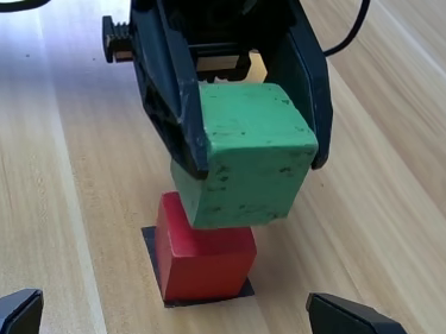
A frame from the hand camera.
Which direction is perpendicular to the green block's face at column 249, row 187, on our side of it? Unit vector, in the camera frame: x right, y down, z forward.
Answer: x=0.23, y=0.64, z=-0.74
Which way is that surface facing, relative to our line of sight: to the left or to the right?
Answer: to the right
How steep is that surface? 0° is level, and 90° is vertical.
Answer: 85 degrees
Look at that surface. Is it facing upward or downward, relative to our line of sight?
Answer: downward
